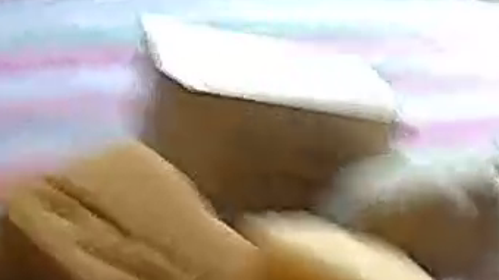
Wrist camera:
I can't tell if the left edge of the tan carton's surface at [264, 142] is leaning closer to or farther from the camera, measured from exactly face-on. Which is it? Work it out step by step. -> Normal (right, down, forward): x=0.20, y=0.43, z=-0.88
Result: closer to the camera
